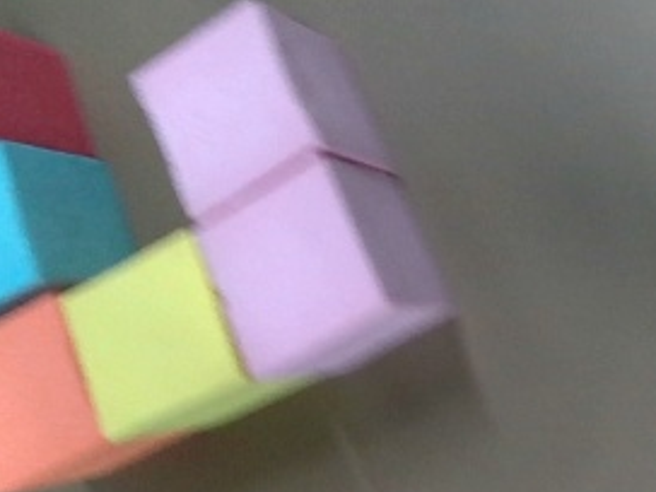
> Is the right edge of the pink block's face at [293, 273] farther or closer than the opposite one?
closer
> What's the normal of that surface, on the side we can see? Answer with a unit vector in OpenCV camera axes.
[-0.51, -0.05, -0.86]
